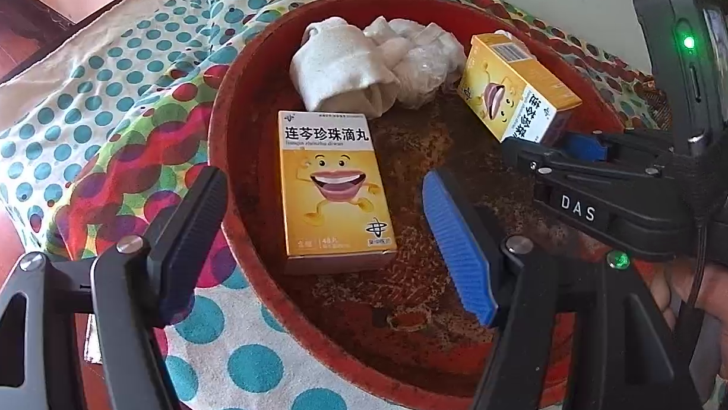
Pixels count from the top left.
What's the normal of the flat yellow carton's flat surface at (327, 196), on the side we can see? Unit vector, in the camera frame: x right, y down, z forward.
x=0.26, y=-0.47, z=-0.85
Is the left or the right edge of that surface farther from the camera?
the right edge
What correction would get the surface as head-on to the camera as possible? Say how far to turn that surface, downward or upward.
turn it 29 degrees downward
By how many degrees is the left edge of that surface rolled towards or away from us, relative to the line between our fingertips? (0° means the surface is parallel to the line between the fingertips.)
9 degrees towards us
